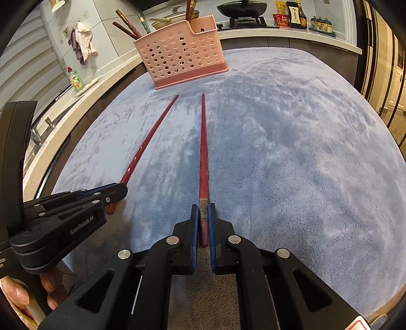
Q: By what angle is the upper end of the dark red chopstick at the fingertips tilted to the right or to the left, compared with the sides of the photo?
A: 0°.
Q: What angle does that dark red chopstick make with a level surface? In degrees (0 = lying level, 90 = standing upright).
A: 2°.
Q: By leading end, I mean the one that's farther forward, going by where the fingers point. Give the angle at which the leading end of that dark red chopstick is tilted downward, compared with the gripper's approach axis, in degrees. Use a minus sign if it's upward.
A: -37
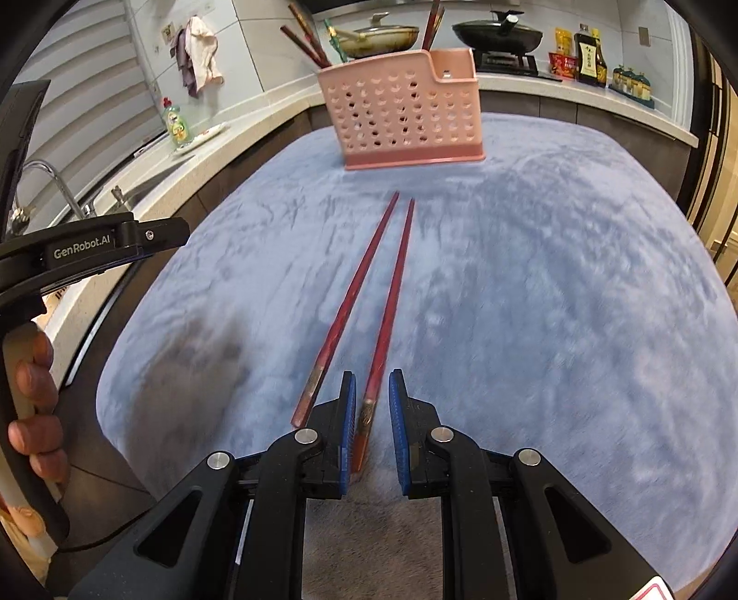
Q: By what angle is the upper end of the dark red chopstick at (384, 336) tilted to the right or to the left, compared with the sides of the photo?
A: Right by 12°.
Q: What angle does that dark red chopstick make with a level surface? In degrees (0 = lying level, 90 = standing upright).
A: 1°.
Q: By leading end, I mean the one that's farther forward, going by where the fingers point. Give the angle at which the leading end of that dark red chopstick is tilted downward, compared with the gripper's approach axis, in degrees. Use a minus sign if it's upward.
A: -38
